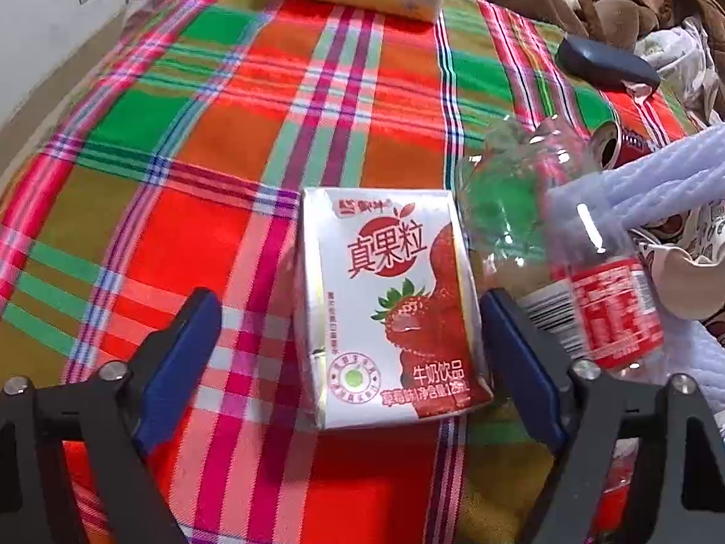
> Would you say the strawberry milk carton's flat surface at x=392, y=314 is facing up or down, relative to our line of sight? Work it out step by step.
Normal (right, down, forward): (0.21, -0.30, -0.93)
Result: Up.
